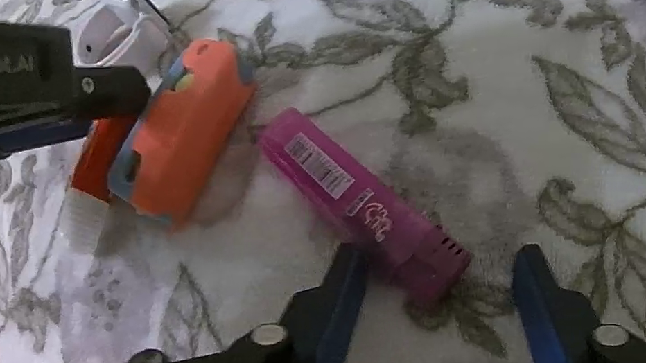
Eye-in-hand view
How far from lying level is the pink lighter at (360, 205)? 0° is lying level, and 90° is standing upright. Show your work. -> Ends: right (452, 285); left (272, 120)
Axis, left to right (right, down, forward): [0.65, 0.62, -0.45]
Up: [-0.28, -0.37, -0.89]
Result: 1°
